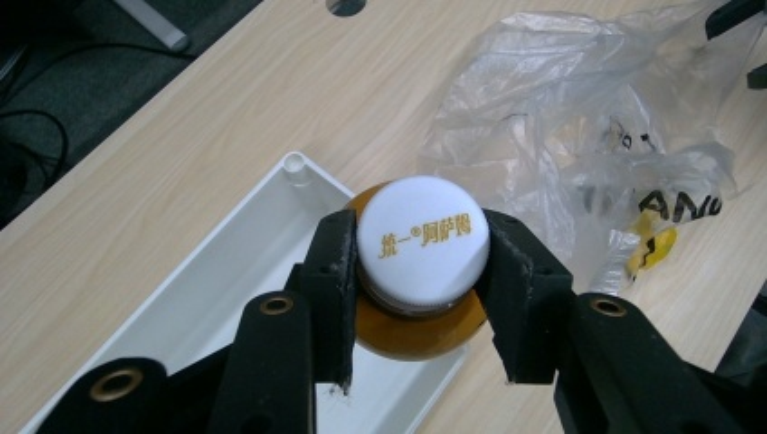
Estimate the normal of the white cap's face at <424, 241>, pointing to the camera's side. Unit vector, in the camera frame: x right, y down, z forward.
[-0.02, -0.29, -0.96]
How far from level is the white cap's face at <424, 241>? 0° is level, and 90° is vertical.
3 deg
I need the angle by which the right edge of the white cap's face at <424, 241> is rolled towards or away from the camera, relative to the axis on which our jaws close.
towards by 1 deg
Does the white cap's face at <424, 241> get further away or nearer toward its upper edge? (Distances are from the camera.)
further away
